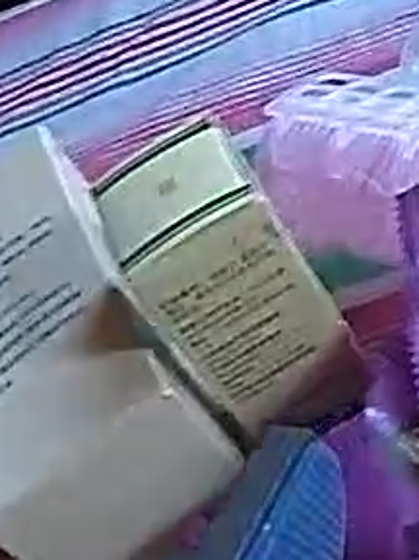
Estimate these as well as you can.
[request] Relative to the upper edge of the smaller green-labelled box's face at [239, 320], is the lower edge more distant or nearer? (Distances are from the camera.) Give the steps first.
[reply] Normal (right, down, forward): (0.30, 0.60, -0.74)
Result: More distant.
